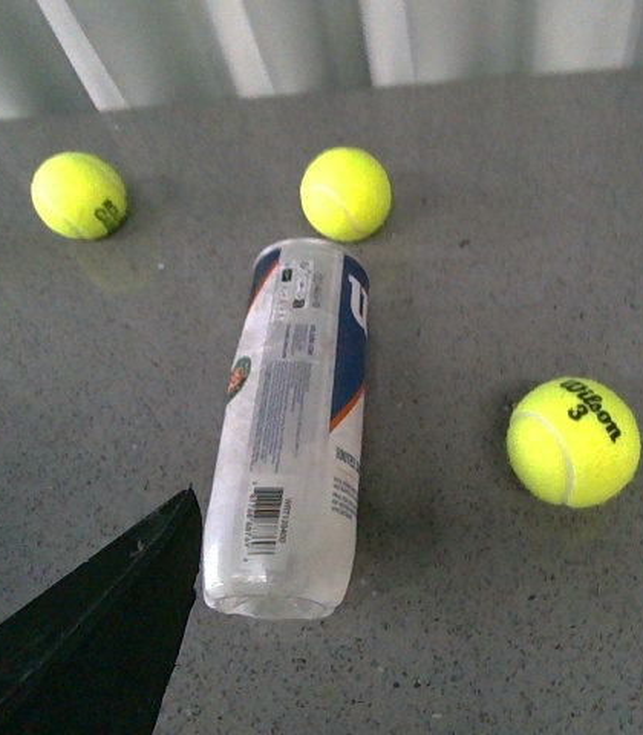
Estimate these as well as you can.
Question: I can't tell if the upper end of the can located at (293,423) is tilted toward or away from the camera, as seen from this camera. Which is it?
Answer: away from the camera

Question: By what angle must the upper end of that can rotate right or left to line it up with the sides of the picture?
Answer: turn it left by 7 degrees

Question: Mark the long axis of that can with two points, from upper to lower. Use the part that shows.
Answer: (315,239) and (270,618)

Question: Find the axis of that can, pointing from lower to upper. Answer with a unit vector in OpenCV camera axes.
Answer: x=0.08, y=-0.81, z=0.58

